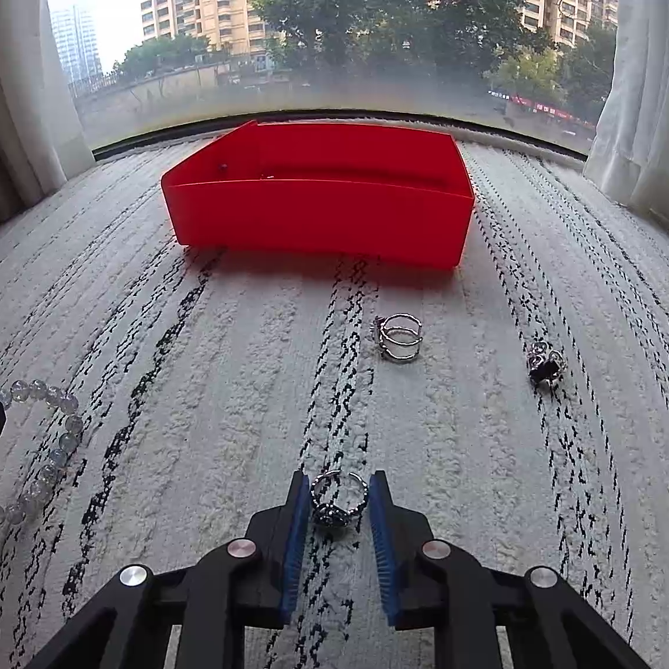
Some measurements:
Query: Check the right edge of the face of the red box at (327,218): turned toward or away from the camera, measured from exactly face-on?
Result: toward
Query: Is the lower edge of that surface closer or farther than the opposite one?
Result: farther
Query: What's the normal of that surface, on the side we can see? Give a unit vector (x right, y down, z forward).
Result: x=-0.19, y=0.73, z=-0.66
